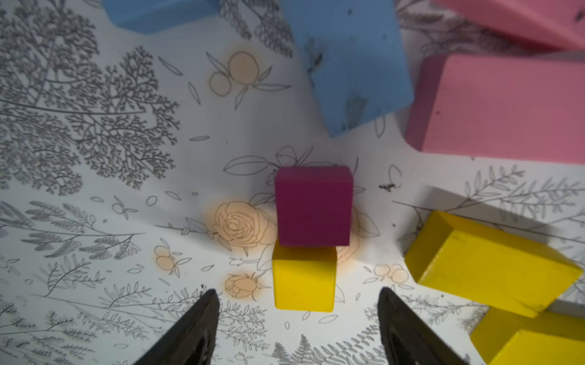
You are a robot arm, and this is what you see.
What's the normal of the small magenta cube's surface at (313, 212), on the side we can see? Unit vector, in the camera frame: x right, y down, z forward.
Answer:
[-0.10, 0.37, -0.92]
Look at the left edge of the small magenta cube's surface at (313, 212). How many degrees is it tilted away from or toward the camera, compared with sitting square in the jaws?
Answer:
Away from the camera by 5 degrees
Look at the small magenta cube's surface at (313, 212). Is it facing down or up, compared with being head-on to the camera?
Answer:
Down
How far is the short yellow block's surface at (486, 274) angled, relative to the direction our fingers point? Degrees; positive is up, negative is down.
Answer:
4
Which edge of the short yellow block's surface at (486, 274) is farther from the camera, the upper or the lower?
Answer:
The lower edge
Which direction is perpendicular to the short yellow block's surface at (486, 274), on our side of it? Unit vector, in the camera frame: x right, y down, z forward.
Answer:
[-0.09, 0.40, -0.91]
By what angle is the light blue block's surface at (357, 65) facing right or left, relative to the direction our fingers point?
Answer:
Left by 5 degrees
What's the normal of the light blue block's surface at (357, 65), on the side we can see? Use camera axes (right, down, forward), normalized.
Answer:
[-0.10, 0.39, -0.91]
